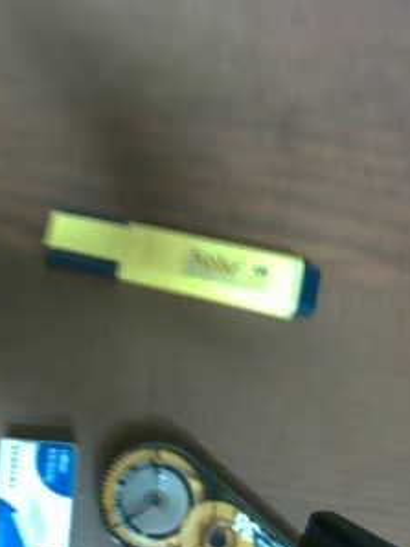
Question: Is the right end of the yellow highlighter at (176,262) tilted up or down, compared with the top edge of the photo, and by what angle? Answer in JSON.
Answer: {"direction": "down", "degrees": 12}

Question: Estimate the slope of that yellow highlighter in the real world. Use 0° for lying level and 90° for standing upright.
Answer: 2 deg

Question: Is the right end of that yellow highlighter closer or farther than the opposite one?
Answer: farther

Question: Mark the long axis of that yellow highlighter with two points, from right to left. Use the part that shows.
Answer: (318,293) and (47,234)

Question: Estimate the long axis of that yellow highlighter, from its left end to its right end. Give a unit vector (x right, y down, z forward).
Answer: (0.96, 0.23, 0.19)

